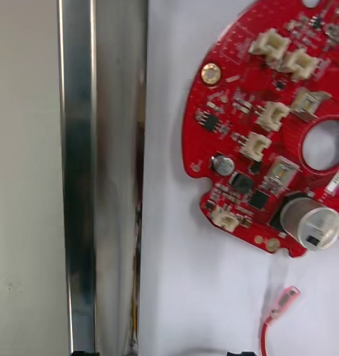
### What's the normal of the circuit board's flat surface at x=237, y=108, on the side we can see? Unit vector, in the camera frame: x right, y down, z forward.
[0.07, 0.21, -0.97]

